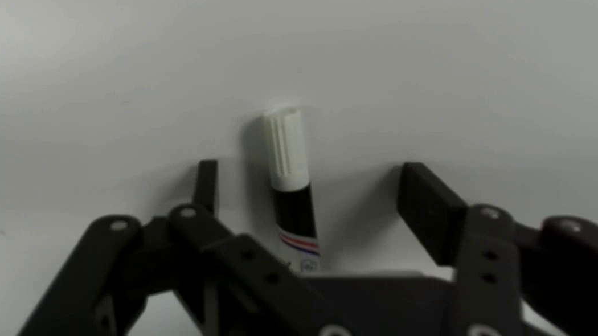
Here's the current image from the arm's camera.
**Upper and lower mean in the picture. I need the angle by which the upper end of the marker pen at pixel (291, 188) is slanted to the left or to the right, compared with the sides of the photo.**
left by 7°

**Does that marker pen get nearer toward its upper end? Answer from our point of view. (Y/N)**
Y

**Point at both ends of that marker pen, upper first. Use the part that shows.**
(282, 108) and (301, 272)

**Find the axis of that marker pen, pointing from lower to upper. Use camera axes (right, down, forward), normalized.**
[-0.10, -0.94, -0.32]

